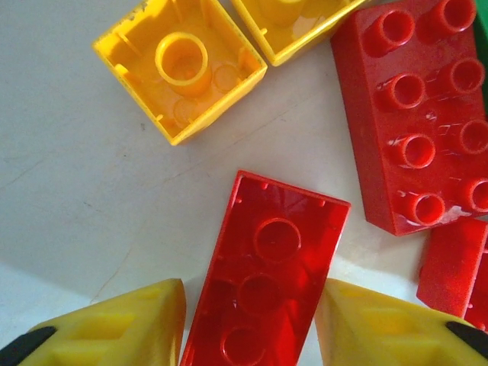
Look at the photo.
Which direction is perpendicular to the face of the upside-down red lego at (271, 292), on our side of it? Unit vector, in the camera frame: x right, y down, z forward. x=0.01, y=0.10, z=-0.99
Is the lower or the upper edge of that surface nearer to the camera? the upper edge
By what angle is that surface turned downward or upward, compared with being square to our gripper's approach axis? upward by 20 degrees
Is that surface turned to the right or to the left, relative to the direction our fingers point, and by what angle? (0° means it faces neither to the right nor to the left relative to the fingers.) to the right by 2 degrees
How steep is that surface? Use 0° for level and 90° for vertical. 1 degree
